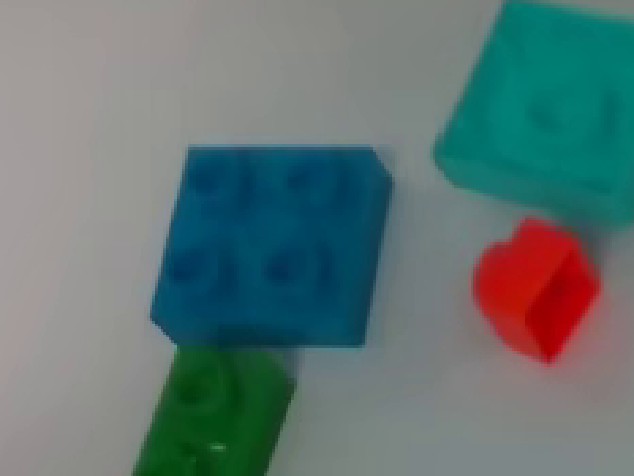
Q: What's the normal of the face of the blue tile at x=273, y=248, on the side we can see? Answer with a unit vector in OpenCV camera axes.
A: [-0.35, -0.50, -0.79]
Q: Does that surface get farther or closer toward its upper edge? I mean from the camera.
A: farther
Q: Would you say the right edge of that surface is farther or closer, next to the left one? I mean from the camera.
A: closer
